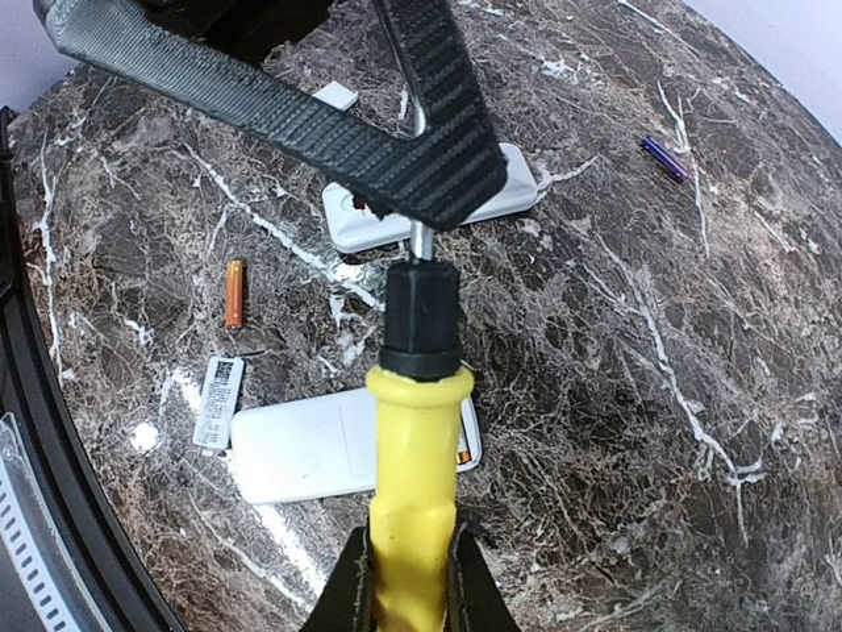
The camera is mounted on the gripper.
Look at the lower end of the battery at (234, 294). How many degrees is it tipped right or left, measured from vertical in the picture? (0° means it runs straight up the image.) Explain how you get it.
Ends: lower (233, 329); upper (236, 259)
Result: left by 2°

